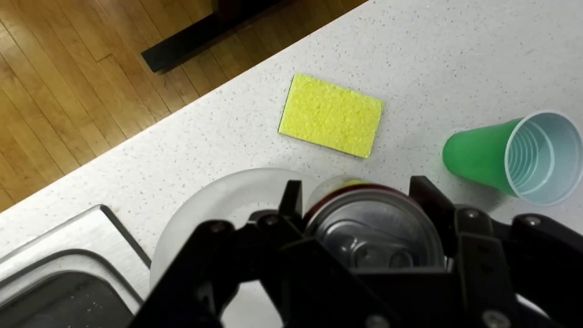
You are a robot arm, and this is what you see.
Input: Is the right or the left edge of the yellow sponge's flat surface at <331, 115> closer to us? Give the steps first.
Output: Normal (right, down, forward): x=0.17, y=0.08, z=-0.98
Result: left
